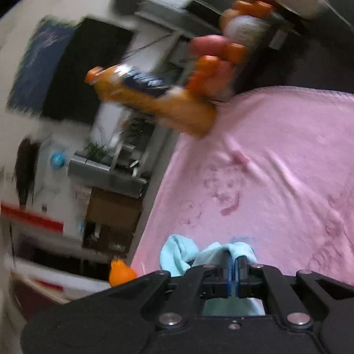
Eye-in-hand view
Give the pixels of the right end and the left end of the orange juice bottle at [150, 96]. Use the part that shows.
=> [213, 124] and [87, 73]
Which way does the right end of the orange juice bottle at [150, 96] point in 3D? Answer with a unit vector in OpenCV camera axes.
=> (0.91, 0.32, 0.28)
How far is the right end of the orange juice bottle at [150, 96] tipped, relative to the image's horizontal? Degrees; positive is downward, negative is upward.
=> 22
